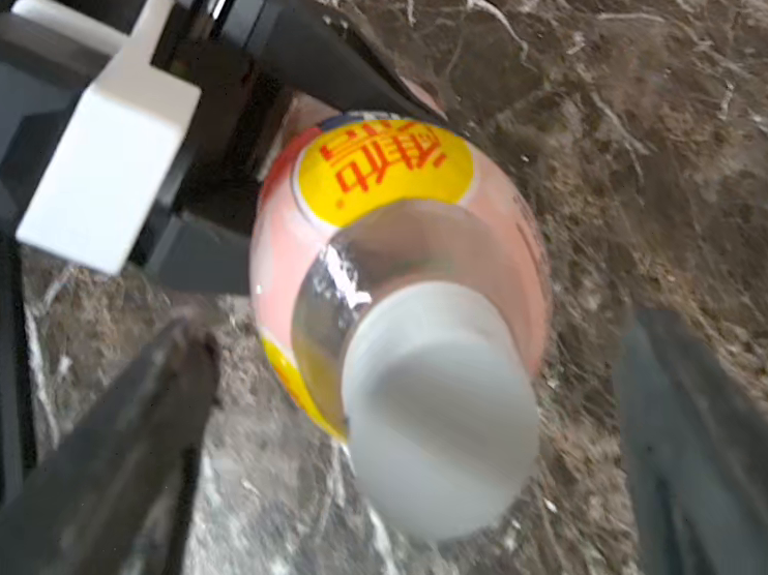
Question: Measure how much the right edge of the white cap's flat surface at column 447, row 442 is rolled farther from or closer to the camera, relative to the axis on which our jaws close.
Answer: Farther by 2°

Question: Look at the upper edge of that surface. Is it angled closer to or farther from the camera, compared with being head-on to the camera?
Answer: Closer

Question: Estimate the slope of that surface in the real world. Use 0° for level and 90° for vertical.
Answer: 39°

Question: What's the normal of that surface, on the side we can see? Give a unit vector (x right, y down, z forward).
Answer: x=-0.01, y=0.31, z=-0.95

